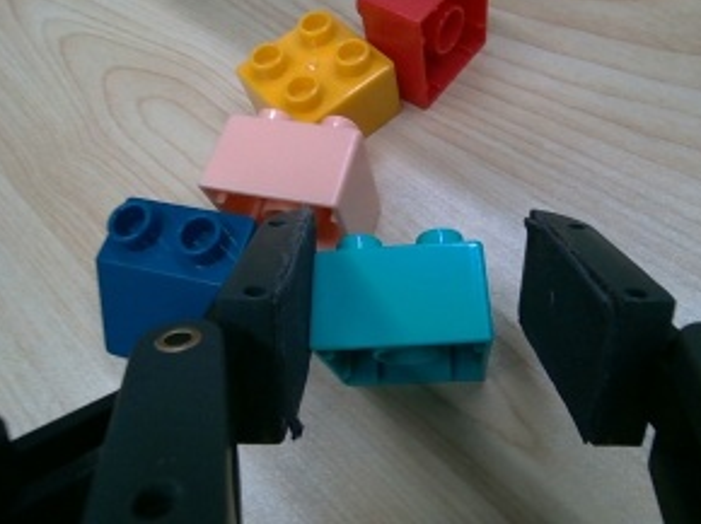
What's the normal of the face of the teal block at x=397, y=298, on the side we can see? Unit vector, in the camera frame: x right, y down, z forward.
(-0.20, -0.34, -0.92)
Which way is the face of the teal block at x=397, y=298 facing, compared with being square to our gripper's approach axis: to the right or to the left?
left
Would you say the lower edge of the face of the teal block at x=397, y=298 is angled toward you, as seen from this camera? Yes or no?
yes
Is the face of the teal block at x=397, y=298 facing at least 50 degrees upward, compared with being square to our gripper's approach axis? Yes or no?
no
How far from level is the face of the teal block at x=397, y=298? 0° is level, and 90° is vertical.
4 degrees
